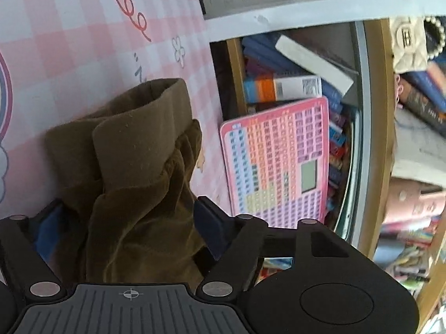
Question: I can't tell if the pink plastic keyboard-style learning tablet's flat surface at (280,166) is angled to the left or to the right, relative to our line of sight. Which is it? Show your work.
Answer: Normal (right, down, forward): (0.27, 0.45, -0.85)
Result: Right

